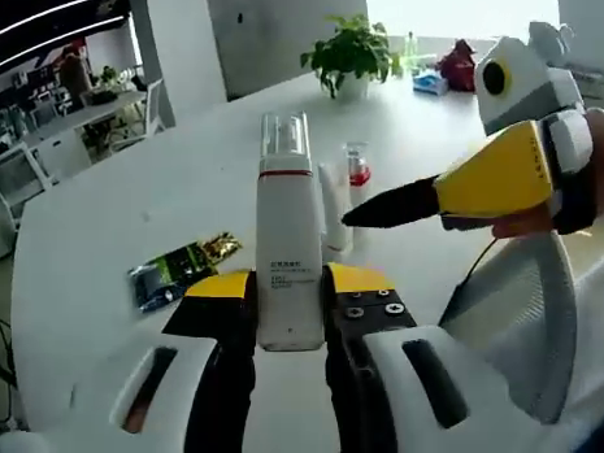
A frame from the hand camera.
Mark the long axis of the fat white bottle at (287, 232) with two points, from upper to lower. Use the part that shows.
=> (283, 113) and (292, 350)
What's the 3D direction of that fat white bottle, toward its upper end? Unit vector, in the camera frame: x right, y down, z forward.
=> [-0.06, -0.94, 0.35]
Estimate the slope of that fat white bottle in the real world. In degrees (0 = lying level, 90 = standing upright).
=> 27°
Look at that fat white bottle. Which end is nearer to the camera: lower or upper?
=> lower
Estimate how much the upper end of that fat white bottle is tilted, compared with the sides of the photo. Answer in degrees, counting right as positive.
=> -2
